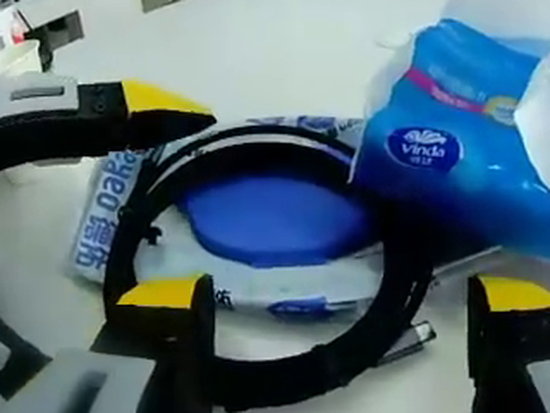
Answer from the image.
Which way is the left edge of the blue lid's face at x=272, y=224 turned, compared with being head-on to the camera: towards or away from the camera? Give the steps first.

Normal (right, down, forward): [-0.12, -0.65, -0.75]
Result: Away.

